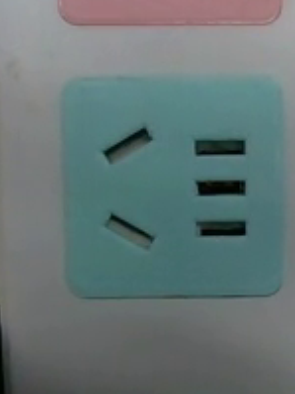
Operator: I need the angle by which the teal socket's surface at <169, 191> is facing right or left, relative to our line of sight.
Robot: Left by 7 deg
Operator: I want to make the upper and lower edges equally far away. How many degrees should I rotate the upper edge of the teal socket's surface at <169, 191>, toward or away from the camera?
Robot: Turn it away from the camera by 3 deg
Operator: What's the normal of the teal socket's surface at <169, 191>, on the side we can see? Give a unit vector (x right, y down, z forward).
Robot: [-0.14, 0.06, -0.99]
